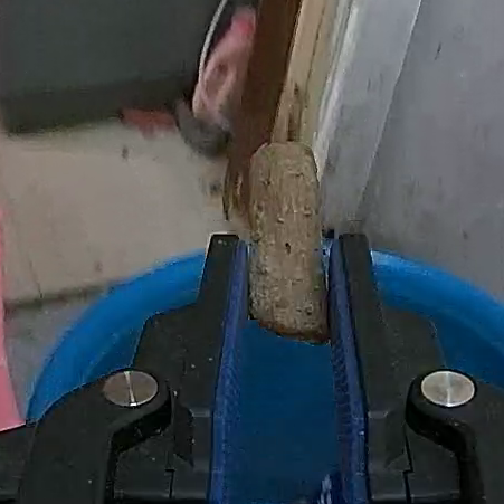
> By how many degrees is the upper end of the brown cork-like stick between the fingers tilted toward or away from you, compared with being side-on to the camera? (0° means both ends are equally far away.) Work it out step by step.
Ends: upper [285, 143]; lower [287, 344]
Axis, lower to upper (right, down, forward): (0.02, -0.86, 0.51)
Result: 32° away
